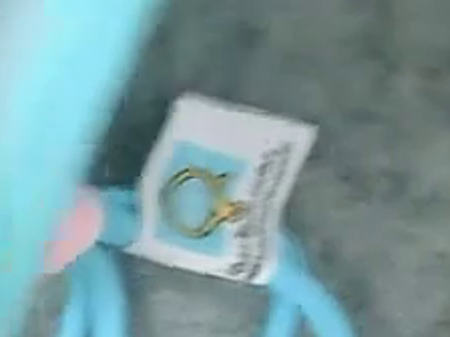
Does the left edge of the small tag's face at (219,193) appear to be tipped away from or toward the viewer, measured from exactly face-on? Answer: Toward
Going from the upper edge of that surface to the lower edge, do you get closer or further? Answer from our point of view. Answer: Further
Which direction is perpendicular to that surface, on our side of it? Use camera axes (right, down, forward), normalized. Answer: (0.27, 0.33, -0.90)
